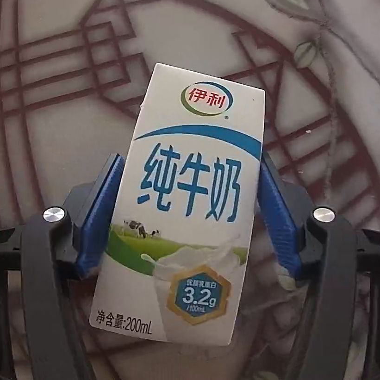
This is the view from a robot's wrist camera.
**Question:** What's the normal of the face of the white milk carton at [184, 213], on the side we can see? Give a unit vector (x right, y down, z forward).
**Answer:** x=0.13, y=-0.20, z=-0.97

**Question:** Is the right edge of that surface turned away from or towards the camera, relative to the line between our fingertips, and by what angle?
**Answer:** away from the camera by 7°

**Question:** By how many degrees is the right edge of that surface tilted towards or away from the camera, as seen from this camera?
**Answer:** away from the camera by 7°

